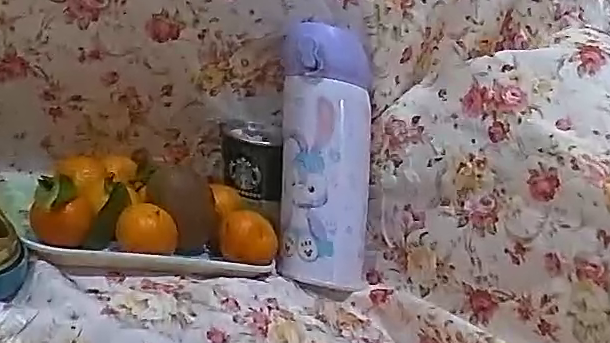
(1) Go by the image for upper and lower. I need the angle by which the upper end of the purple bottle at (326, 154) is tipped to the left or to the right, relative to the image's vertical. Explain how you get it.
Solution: Ends: upper (321, 20); lower (320, 289)
Result: 0 deg
